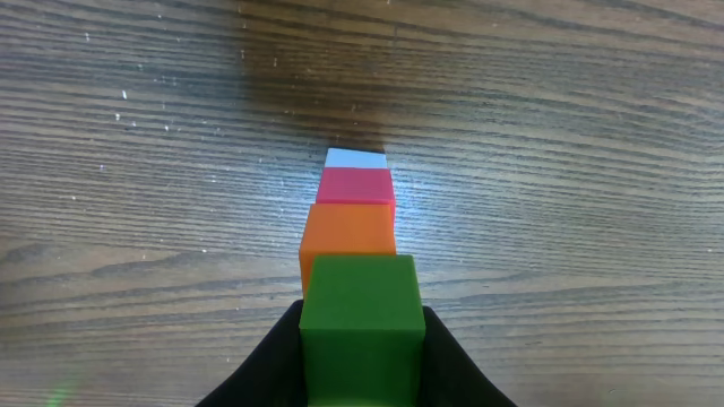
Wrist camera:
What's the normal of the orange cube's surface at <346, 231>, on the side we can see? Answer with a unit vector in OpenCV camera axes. x=0.06, y=-0.84, z=-0.55
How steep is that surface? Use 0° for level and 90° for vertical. 85°.
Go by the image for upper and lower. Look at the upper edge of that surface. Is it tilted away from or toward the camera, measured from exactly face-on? Away.
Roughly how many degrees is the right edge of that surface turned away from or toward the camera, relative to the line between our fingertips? Away by 2°.
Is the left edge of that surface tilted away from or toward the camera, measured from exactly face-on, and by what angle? Toward by 3°.
